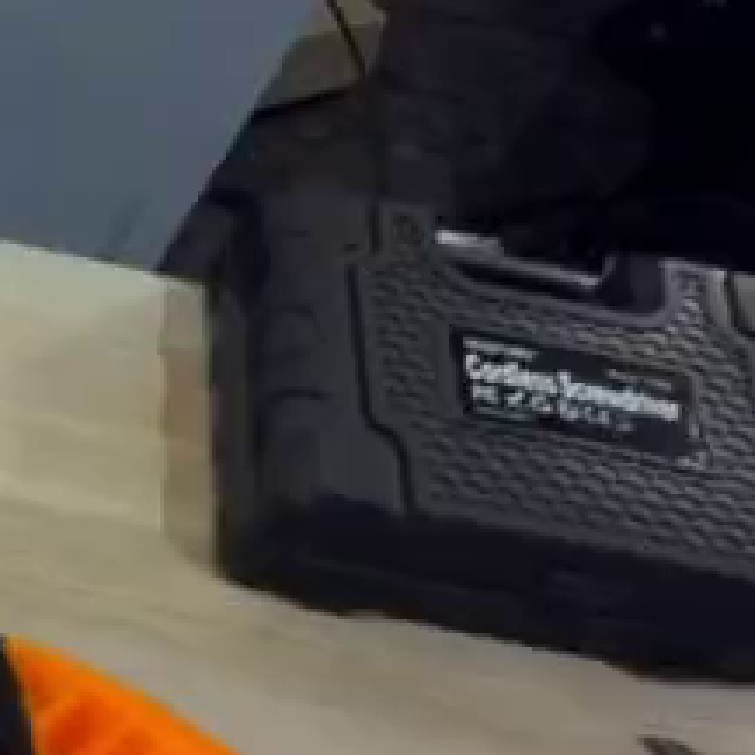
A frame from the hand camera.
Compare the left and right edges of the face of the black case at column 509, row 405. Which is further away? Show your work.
Normal (right, down, forward): [0.50, -0.56, -0.67]
Result: Right

